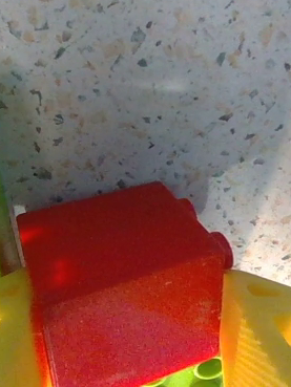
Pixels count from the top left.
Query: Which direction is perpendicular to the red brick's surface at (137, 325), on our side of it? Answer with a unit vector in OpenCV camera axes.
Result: x=0.34, y=0.43, z=-0.84
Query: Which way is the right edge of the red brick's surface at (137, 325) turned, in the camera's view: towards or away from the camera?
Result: away from the camera
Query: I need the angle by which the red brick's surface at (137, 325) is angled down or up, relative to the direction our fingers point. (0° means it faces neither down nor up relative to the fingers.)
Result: up by 7 deg
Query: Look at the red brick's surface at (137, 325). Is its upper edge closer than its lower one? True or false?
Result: true
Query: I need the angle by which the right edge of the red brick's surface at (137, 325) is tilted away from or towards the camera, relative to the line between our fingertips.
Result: away from the camera by 18 deg
